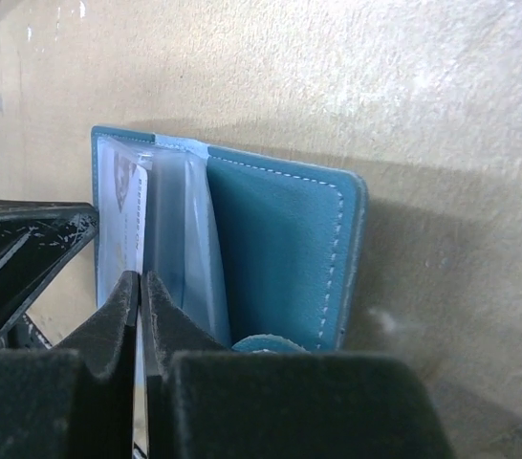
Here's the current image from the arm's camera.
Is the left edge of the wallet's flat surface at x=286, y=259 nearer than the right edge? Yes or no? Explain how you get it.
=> Normal (right, down, forward): (-0.71, 0.14, -0.69)
Result: No
